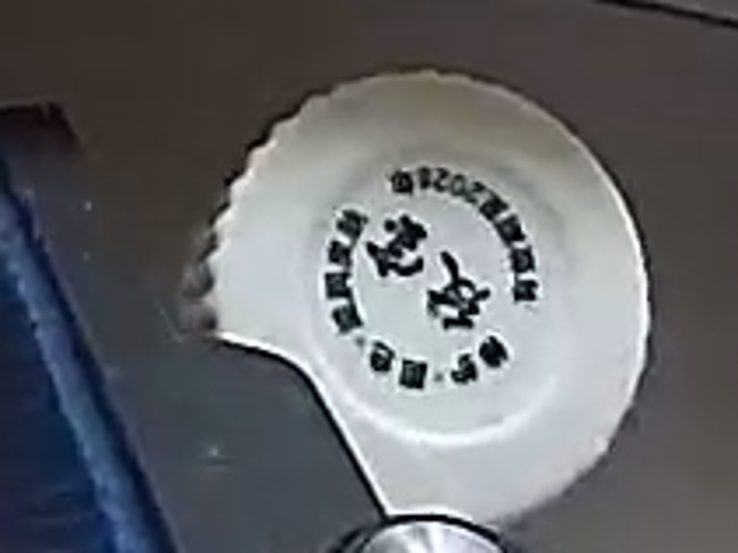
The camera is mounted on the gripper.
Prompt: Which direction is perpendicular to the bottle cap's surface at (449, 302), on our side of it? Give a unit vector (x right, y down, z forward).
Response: (0.36, -0.26, -0.90)

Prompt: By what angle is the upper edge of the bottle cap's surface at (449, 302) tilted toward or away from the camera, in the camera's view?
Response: 16° away from the camera

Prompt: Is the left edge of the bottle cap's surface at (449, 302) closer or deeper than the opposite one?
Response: closer

